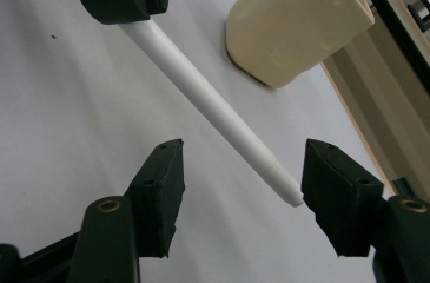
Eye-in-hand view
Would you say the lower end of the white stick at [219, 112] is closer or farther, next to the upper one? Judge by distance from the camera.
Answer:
farther
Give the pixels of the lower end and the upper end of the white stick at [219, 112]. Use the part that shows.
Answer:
[301, 202] and [130, 14]
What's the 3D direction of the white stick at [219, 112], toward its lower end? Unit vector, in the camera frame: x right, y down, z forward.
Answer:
(0.67, 0.71, 0.23)
